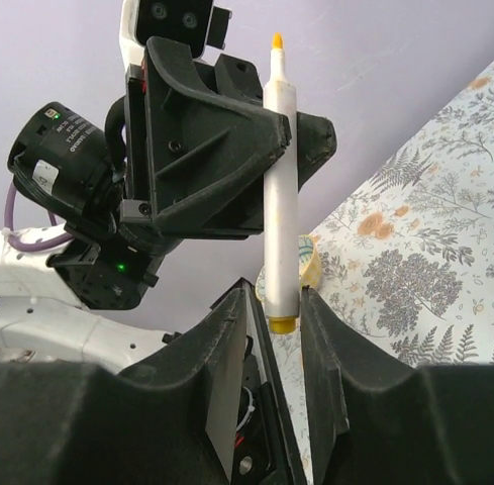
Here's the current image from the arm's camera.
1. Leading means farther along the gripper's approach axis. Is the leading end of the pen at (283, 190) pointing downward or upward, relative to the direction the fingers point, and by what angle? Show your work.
Ends: upper (284, 33); lower (282, 333)
Axis, lower to upper (right, down, forward): x=0.01, y=-1.00, z=0.02
Fingers: x=0.05, y=-0.76, z=0.65
Result: 39 degrees up
